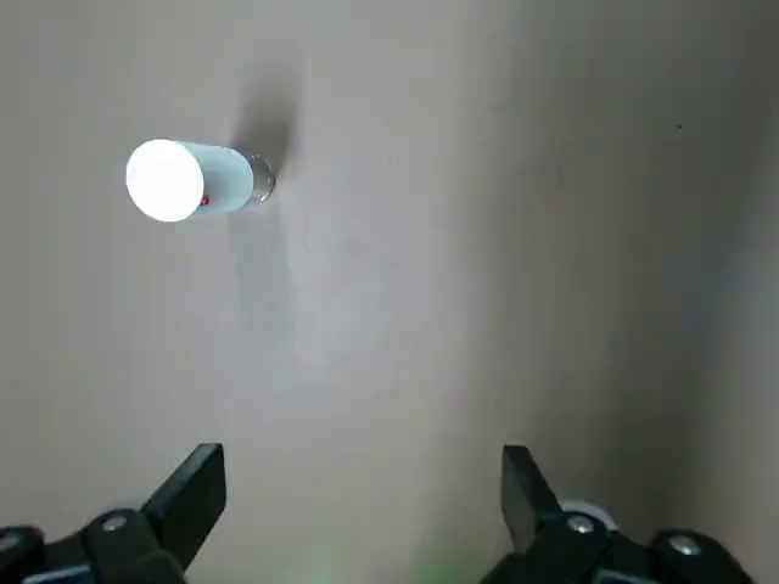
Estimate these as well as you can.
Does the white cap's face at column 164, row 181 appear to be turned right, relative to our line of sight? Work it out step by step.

Normal (right, down, forward): [-0.11, 0.21, -0.97]
Result: No.

